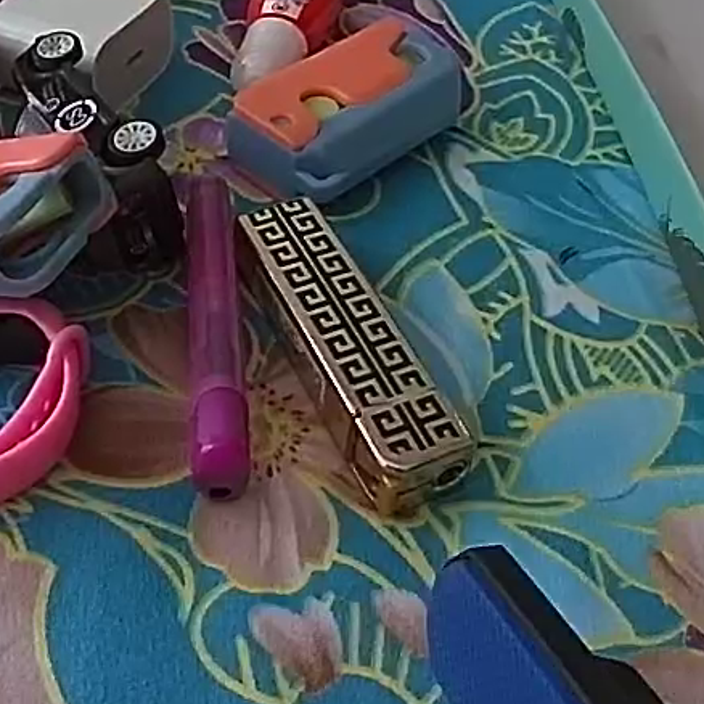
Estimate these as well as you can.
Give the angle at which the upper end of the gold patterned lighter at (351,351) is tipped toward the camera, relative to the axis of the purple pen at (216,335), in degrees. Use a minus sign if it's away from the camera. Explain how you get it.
Ends: upper (258,204); lower (438,500)
Axis, lower to upper (right, down, forward): [-0.44, -0.70, 0.56]
Other ends: upper (203,174); lower (225,497)
Other axis, lower to upper: [-0.14, -0.77, 0.62]
Result: 5
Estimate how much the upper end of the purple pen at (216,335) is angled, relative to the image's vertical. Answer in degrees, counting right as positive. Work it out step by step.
Ends: upper (203,174); lower (225,497)
Result: -4
